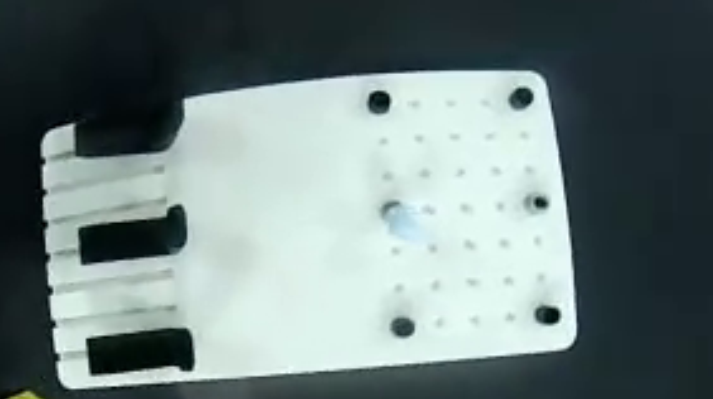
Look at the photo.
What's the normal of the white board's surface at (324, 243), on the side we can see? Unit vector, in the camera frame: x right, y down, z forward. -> (0.01, -0.16, -0.99)
